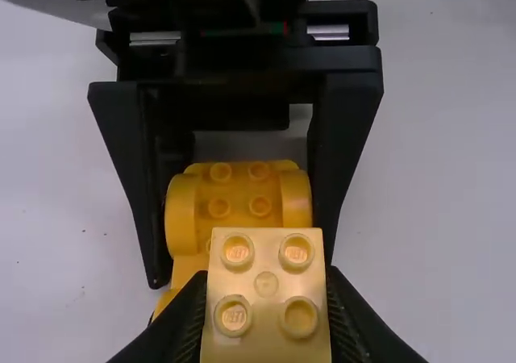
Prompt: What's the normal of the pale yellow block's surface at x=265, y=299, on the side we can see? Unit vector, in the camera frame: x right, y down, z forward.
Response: x=-0.06, y=-0.43, z=-0.90

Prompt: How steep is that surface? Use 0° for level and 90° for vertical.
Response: 4 degrees

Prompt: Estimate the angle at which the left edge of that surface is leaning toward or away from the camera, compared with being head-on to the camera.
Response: 2 degrees away

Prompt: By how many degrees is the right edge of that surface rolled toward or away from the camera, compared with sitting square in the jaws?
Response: 2 degrees toward

